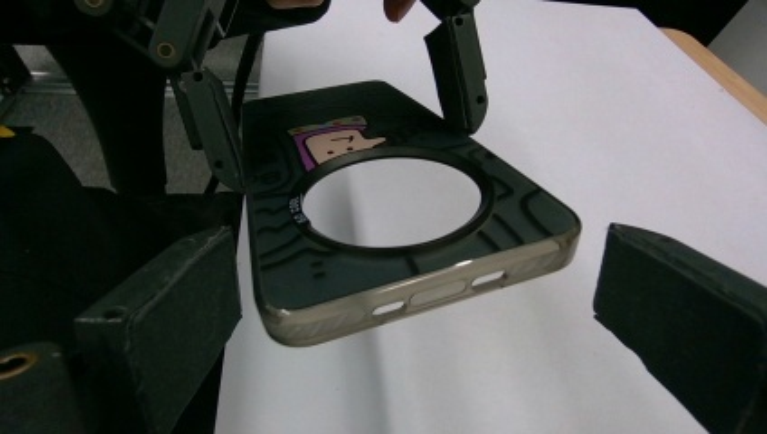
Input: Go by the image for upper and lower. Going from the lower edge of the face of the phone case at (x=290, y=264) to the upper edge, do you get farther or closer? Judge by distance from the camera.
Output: farther
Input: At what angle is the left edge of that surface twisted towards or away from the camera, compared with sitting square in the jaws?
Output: 5 deg away
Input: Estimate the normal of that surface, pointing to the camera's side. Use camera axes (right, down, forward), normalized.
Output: (-0.07, -0.81, -0.58)
